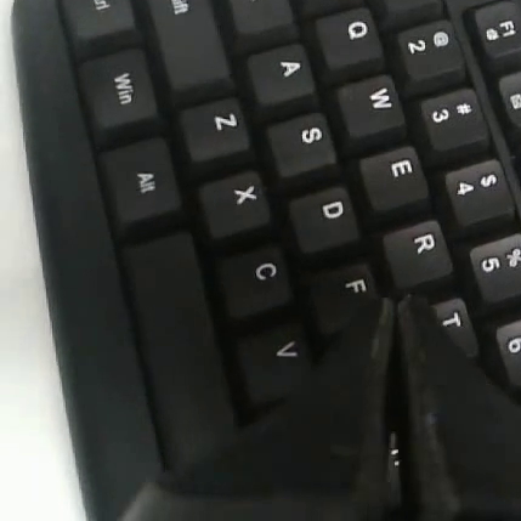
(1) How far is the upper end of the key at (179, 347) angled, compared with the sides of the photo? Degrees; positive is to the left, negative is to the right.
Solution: 11
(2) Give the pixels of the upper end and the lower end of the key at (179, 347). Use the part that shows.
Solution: (158, 238) and (201, 462)
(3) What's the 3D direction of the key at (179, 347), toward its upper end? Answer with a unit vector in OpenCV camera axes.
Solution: [-0.22, -0.96, 0.14]
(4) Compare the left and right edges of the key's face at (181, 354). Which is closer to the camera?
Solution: The right edge.
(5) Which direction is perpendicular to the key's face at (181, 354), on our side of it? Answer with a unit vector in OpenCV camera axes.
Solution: [-0.23, -0.09, -0.97]
